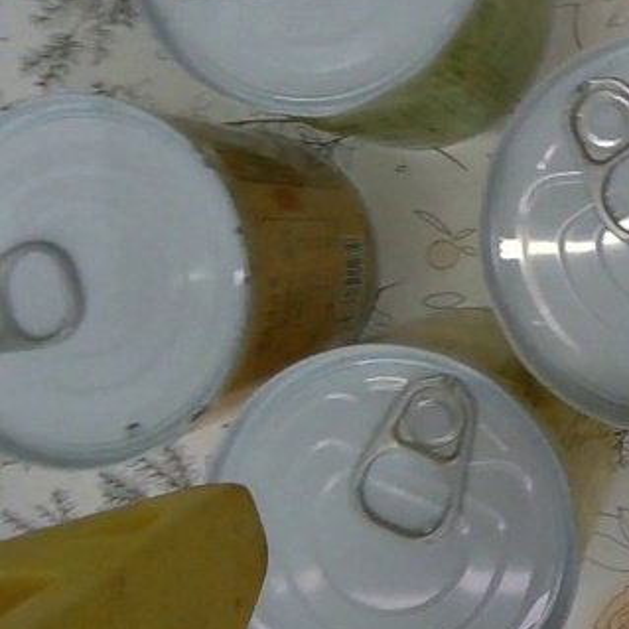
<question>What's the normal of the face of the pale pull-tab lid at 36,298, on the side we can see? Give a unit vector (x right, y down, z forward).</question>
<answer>x=-0.49, y=0.10, z=-0.87</answer>
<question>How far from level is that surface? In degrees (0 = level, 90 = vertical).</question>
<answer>2°</answer>
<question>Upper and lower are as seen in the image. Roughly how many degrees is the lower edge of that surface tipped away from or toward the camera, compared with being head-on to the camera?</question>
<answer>5° away</answer>
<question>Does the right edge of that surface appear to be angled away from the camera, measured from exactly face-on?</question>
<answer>no</answer>
